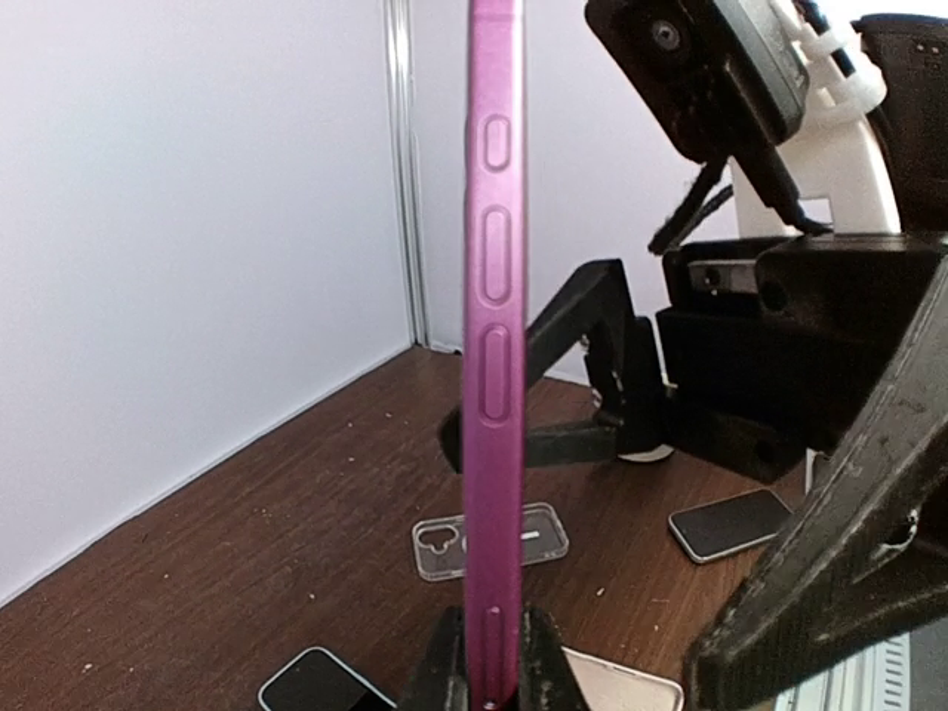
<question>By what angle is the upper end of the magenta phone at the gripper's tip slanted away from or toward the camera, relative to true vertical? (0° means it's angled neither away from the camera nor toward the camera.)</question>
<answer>away from the camera by 21°</answer>
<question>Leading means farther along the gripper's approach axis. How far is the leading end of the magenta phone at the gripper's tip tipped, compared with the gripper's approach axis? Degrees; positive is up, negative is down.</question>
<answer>72</answer>
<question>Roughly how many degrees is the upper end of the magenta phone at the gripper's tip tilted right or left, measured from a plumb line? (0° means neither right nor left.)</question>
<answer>right by 3°</answer>
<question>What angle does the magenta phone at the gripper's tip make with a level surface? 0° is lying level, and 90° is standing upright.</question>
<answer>69°</answer>
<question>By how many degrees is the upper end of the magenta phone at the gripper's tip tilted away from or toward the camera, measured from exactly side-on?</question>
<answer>toward the camera by 8°</answer>
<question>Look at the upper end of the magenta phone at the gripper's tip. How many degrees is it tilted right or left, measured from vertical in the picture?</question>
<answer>0°</answer>
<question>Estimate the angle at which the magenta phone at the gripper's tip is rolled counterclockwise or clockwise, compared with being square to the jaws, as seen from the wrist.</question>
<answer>0°</answer>
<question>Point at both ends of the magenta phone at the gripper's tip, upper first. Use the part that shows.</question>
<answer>x=495, y=0 and x=492, y=710</answer>
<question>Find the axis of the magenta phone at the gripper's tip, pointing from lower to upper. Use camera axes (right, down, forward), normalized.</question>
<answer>[0.00, -1.00, -0.08]</answer>
